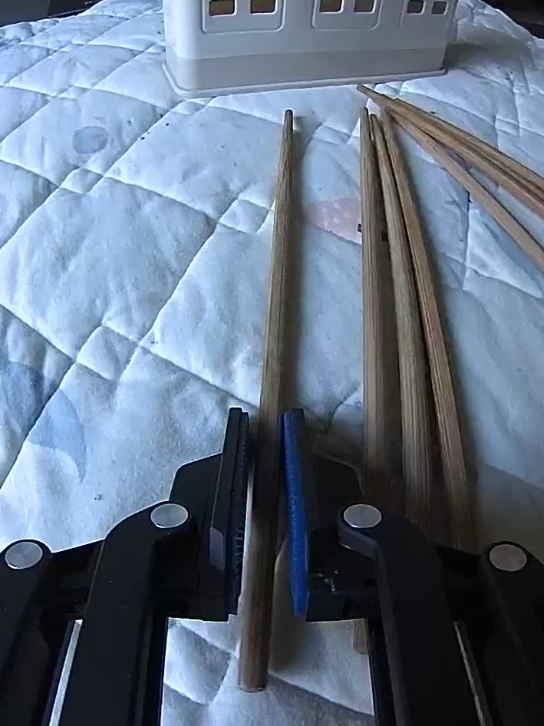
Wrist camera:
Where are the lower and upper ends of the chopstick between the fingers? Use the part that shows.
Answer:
(250, 691) and (288, 109)
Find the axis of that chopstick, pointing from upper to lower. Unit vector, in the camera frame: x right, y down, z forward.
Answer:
(-0.06, 0.86, -0.51)
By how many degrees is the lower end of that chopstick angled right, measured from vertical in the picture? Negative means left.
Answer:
-4
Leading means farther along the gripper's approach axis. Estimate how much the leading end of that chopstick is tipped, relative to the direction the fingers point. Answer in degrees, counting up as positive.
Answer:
37
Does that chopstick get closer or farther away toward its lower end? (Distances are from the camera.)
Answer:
Closer
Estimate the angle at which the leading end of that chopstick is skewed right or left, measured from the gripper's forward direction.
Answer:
5° right
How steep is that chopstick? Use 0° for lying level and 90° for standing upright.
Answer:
1°
